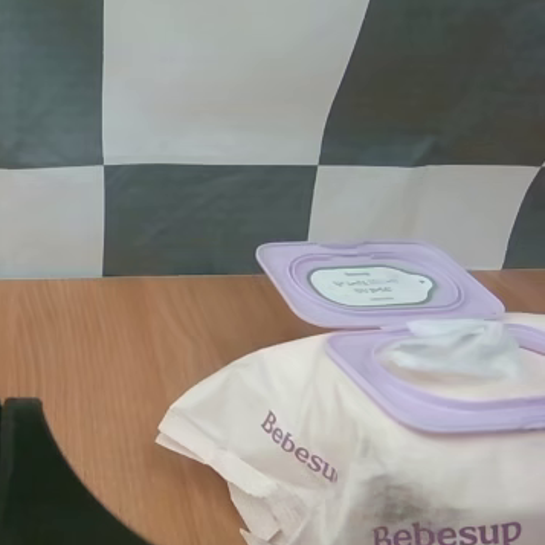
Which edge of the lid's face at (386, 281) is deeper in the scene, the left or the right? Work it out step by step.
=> Normal (right, down, forward): (0.24, -0.81, -0.53)
Result: Right.
